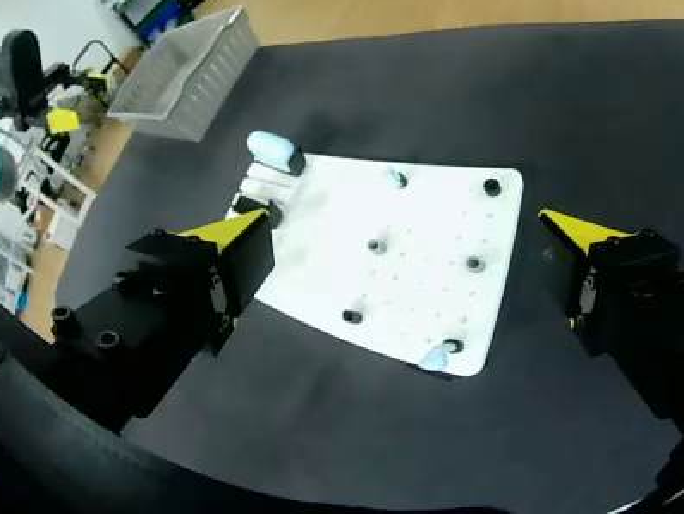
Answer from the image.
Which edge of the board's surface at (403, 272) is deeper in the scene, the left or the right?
The left edge
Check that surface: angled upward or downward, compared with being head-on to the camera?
Upward
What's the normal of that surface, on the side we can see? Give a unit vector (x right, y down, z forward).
[-0.51, -0.28, -0.81]
